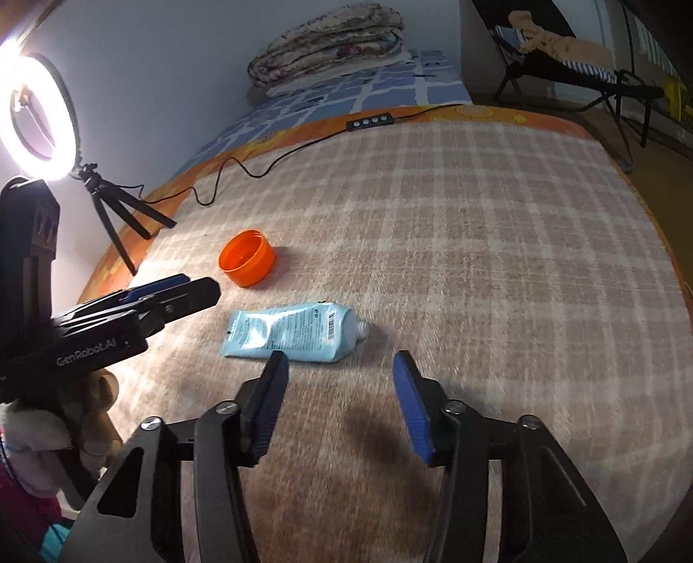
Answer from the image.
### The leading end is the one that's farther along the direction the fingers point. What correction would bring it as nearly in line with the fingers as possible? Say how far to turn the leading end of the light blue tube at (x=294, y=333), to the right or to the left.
turn it right by 68°

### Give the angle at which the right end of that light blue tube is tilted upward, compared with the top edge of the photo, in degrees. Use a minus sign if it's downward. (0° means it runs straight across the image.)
2

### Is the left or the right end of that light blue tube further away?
left

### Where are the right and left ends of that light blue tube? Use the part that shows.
(x=368, y=329) and (x=220, y=335)

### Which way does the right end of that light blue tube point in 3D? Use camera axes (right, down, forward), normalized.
(0.91, -0.13, -0.38)

